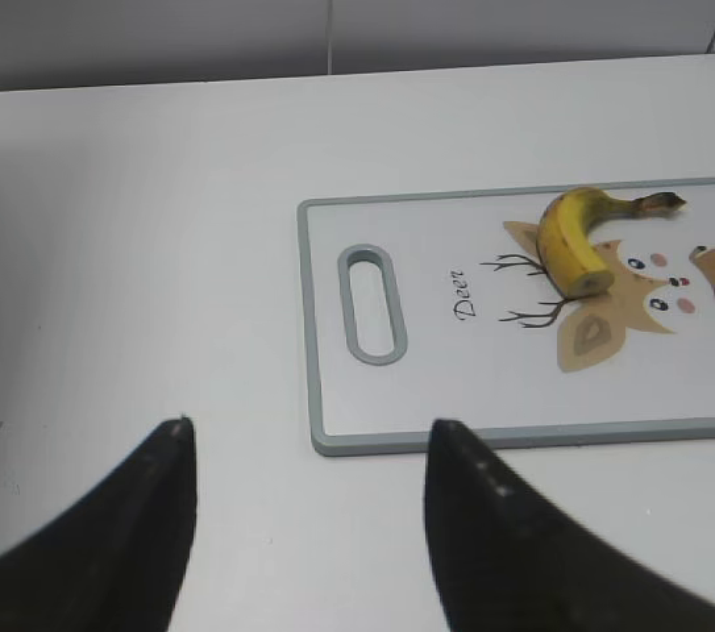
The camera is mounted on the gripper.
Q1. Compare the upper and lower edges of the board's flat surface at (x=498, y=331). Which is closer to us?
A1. lower

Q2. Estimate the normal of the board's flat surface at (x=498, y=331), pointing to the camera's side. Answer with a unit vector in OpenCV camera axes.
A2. (0.03, -0.64, -0.76)

